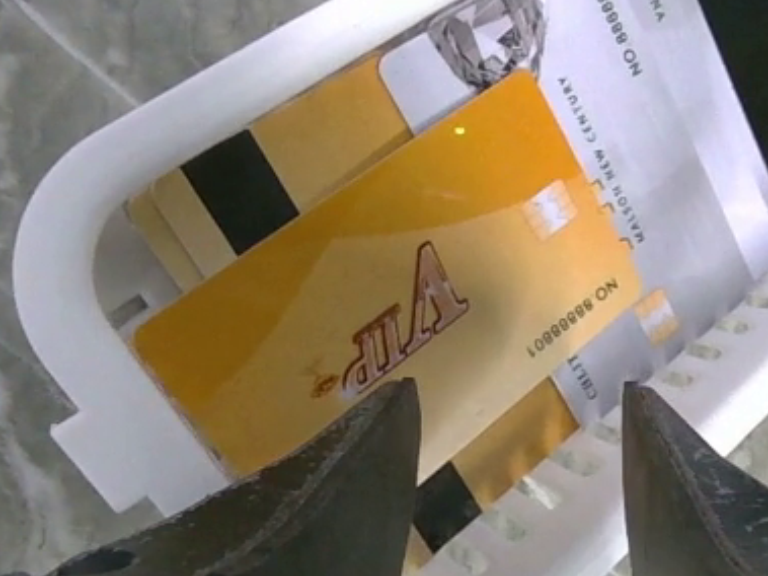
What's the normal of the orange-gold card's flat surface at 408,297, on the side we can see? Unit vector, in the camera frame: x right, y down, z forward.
x=0.32, y=0.09, z=-0.94
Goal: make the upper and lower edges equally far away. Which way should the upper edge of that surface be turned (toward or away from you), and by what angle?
Turn it away from me by 6 degrees
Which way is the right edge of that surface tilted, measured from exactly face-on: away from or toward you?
Away from me
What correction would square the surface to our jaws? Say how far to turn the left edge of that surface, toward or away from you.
Turn it away from me by 30 degrees
